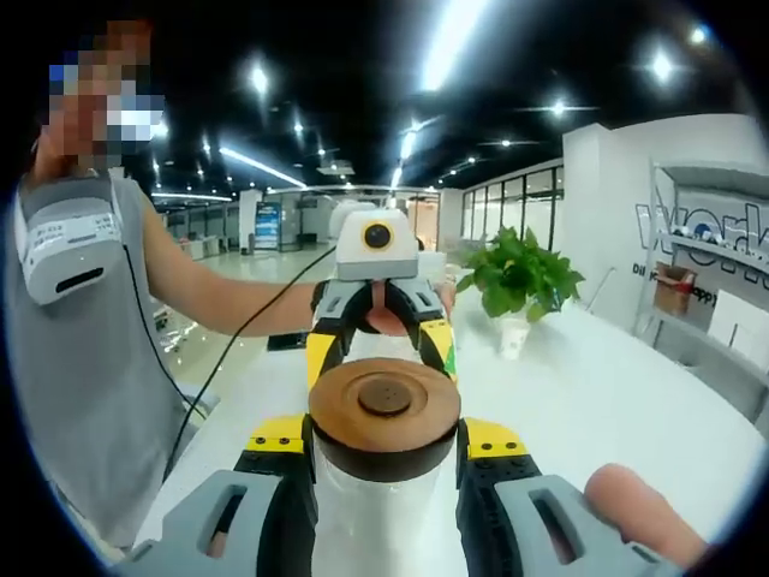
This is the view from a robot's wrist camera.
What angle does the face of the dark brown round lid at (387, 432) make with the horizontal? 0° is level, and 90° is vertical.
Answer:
6 deg
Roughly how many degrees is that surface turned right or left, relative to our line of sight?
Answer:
right by 1 deg
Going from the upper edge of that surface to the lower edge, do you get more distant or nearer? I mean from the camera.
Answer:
nearer
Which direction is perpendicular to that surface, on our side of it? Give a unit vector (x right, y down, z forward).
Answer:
x=0.01, y=-0.94, z=-0.35
